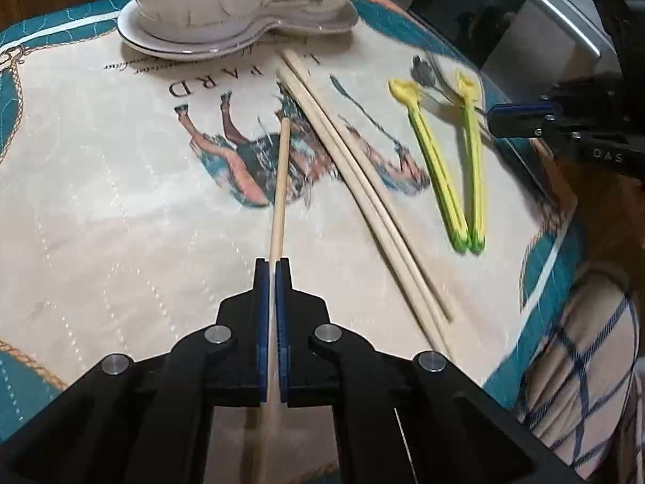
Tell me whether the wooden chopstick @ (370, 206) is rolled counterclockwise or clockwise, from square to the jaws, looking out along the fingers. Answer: CCW
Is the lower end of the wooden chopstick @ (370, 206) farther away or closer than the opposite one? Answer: Closer
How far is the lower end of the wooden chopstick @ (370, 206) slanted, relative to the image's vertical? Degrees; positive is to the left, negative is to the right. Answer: -29
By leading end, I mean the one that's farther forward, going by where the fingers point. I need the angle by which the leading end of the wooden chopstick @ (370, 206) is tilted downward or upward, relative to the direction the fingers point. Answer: 46° up
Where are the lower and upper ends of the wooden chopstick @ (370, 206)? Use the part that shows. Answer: (448, 362) and (277, 56)
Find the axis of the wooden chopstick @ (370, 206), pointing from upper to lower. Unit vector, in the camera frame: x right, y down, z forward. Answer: x=0.42, y=0.87, z=-0.25
